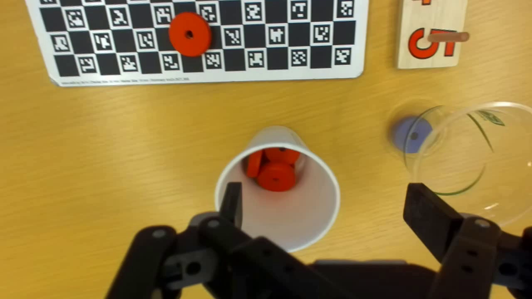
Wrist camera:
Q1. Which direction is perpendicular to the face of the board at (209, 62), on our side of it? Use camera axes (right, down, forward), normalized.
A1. x=-0.02, y=0.39, z=-0.92

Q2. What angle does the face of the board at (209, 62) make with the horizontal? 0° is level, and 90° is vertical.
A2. 4 deg

